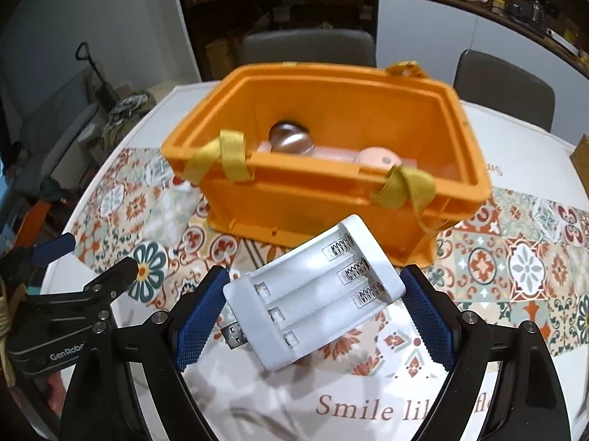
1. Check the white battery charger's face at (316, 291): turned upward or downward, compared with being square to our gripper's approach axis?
upward
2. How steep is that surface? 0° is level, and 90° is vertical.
9°
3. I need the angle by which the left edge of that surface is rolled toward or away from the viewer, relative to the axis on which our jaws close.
0°
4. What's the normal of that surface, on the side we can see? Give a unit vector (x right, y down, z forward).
(-0.07, -0.39, -0.92)
